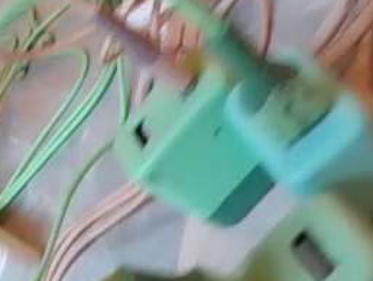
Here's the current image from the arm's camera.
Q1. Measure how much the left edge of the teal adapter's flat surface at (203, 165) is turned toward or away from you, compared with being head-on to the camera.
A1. Toward me by 9 deg.

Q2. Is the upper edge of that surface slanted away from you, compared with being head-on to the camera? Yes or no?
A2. No.

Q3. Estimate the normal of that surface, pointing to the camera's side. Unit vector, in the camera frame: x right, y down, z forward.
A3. x=0.10, y=0.57, z=-0.81

